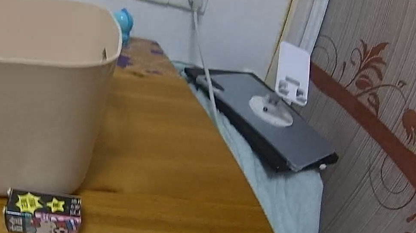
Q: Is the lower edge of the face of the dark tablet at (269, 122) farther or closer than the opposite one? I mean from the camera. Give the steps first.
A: Normal (right, down, forward): x=0.33, y=-0.81, z=-0.49
Result: Closer
